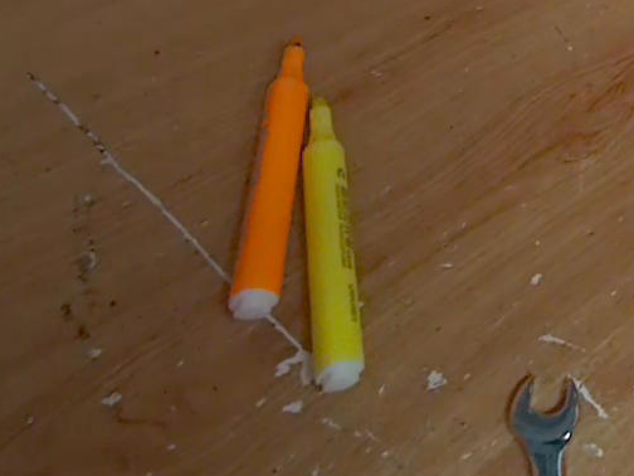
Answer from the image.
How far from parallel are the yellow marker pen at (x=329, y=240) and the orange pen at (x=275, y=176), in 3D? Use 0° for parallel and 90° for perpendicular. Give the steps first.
Ends: lower (x=340, y=390); upper (x=318, y=98)
Axis, upper to lower (right, down, forward): x=0.12, y=0.86, z=-0.49
Other ends: upper (x=298, y=43); lower (x=251, y=319)
Other axis, lower to upper: x=0.04, y=-0.88, z=0.48
Result: 9 degrees.

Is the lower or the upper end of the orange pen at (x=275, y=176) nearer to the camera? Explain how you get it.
Ends: lower (x=251, y=319); upper (x=298, y=43)
Axis, upper to lower (right, down, forward): x=-0.04, y=0.88, z=-0.48
Result: Lower.

